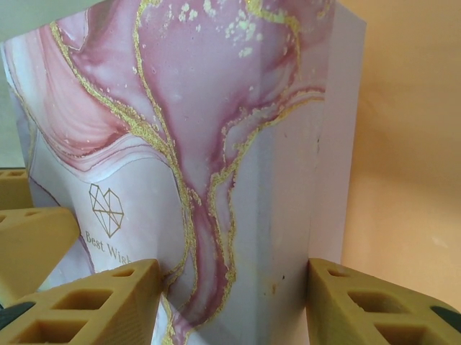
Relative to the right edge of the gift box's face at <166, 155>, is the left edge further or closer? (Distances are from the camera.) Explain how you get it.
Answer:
Normal (right, down, forward): (-0.60, 0.24, -0.77)
Result: further
